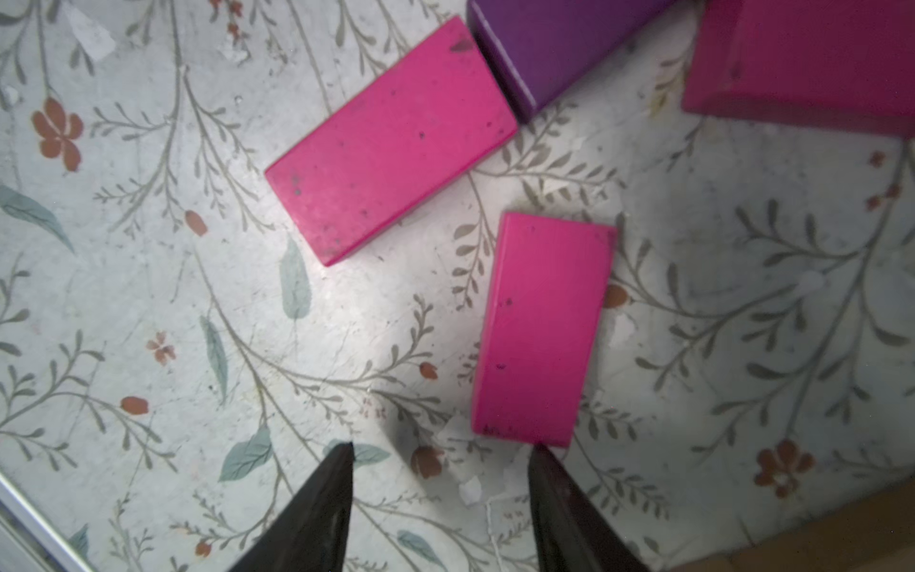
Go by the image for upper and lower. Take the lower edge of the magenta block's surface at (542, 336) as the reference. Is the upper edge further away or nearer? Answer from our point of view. Nearer
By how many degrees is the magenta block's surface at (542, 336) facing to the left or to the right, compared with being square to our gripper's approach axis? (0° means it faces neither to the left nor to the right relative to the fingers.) 4° to the left
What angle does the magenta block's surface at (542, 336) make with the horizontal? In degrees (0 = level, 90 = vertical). 2°
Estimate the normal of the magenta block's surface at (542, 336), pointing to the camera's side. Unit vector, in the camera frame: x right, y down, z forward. x=-0.03, y=0.25, z=-0.97
